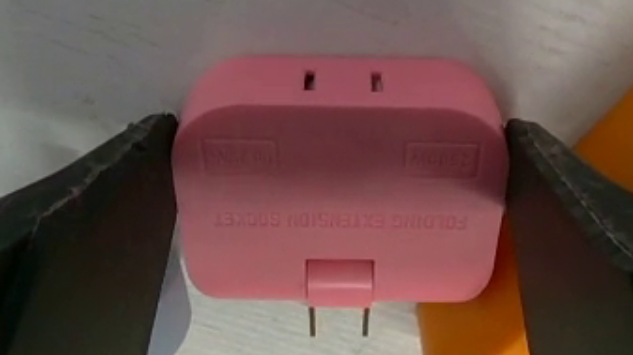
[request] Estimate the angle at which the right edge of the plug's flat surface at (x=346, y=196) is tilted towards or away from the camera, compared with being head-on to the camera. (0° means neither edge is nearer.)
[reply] 2° towards the camera
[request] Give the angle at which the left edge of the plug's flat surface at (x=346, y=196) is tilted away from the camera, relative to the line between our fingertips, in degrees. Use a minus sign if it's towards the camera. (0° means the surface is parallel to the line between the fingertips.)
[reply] 0
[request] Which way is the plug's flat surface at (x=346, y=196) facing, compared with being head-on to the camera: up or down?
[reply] down
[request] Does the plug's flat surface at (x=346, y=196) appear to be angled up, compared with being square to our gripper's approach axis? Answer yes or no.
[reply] yes
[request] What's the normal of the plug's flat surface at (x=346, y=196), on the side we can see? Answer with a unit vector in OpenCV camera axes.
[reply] (-0.07, 0.60, -0.79)
